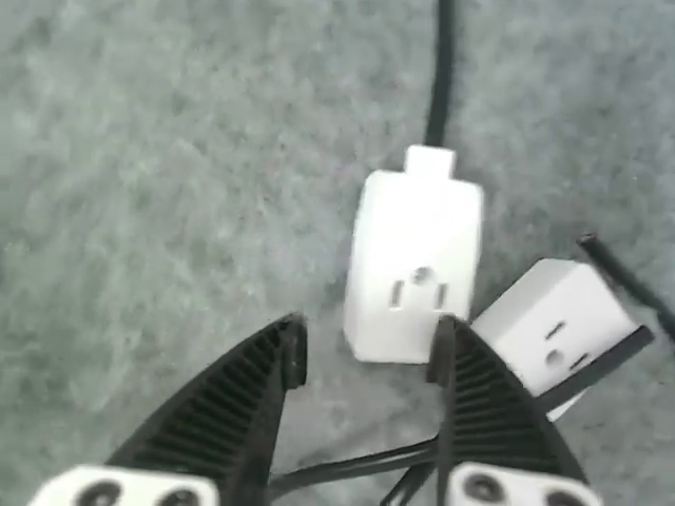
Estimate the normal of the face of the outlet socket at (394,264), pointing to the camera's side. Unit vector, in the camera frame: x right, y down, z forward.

x=0.11, y=0.15, z=-0.98

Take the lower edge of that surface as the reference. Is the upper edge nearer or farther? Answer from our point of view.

Nearer.

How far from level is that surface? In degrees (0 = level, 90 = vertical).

1 degree.

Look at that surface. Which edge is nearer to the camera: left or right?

The left edge.

